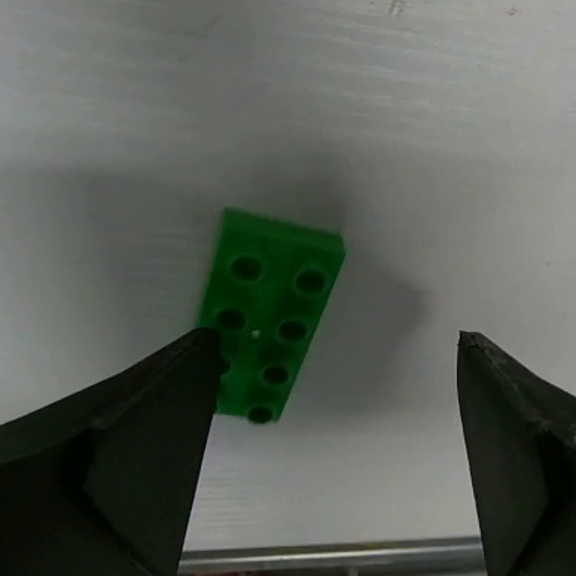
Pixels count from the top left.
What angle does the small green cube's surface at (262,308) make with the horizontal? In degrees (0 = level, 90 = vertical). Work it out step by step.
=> Normal (right, down, forward): x=0.04, y=0.55, z=-0.83
Up: x=0.05, y=0.58, z=-0.82
Result: 2°.
